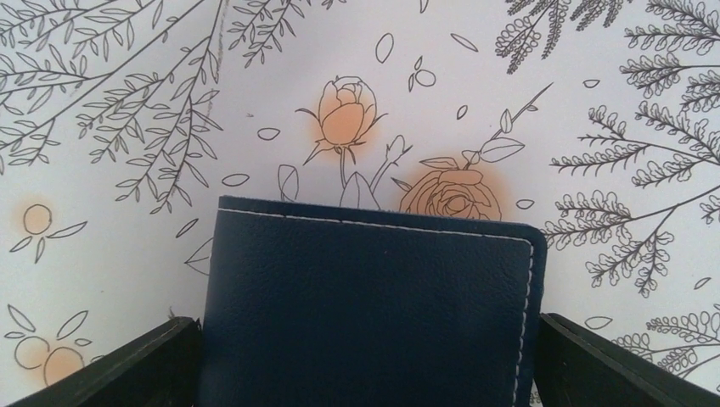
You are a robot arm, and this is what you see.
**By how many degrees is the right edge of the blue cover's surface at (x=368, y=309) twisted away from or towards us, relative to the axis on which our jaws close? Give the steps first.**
Normal (right, down, forward): [-0.07, 0.01, -1.00]
Line between the fingertips: [1.00, -0.01, -0.04]
Result: 2 degrees towards

